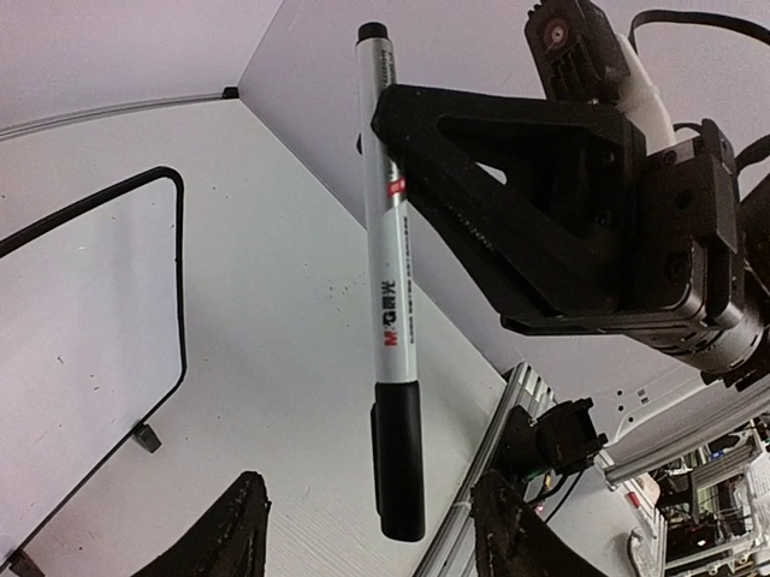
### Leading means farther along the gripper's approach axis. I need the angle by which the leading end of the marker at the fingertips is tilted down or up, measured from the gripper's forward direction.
Up by 58 degrees.

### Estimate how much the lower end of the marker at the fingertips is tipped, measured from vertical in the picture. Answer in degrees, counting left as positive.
-4

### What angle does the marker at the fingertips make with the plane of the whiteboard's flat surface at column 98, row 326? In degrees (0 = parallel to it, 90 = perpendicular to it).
31 degrees.

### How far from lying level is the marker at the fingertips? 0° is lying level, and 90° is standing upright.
28 degrees.

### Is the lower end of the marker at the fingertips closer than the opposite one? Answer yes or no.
Yes.

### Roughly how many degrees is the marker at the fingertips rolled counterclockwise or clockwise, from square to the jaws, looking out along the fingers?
Counterclockwise by 4 degrees.

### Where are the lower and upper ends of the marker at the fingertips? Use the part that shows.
column 405, row 542 and column 369, row 23

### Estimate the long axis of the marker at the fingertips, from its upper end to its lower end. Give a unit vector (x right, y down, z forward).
x=0.07, y=0.99, z=-0.10

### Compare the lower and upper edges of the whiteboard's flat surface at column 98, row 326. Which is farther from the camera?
The lower edge.

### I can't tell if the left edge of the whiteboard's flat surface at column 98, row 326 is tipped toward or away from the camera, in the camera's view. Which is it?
Toward the camera.

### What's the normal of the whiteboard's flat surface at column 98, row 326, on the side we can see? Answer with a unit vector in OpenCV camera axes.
x=0.88, y=0.45, z=-0.12

